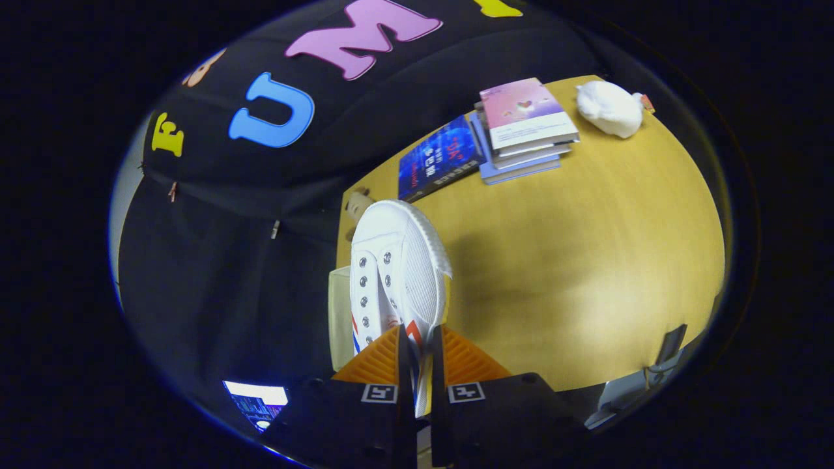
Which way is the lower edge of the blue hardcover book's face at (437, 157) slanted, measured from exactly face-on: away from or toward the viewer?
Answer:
toward
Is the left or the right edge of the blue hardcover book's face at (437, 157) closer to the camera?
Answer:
right
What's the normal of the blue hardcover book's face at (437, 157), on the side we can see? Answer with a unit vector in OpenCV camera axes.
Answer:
(-0.77, -0.22, -0.60)
